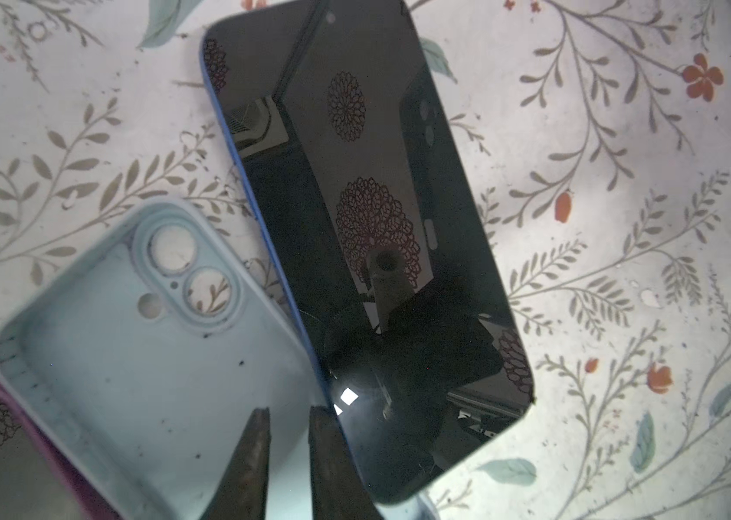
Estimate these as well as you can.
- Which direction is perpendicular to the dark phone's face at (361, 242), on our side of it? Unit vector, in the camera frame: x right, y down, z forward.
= [0.23, 0.01, -0.97]
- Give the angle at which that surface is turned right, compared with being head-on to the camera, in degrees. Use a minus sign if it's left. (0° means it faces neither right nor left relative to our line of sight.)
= 13
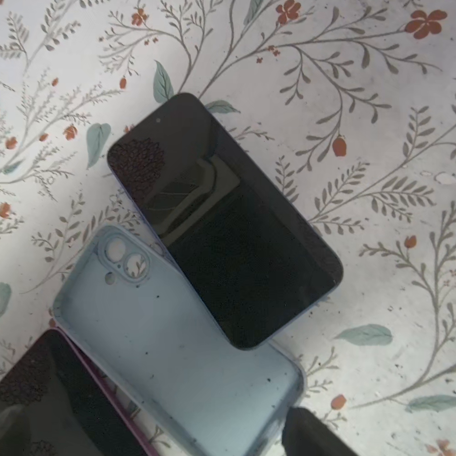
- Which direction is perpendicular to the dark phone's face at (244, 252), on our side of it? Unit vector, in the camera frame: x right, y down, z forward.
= [0.01, -0.34, -0.94]
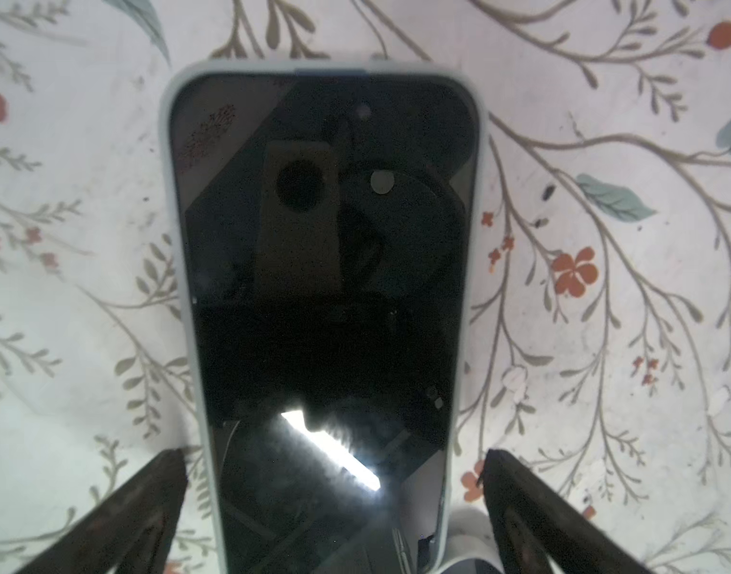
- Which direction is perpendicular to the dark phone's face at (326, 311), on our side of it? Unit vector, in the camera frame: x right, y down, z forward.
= [0.18, 0.24, -0.95]
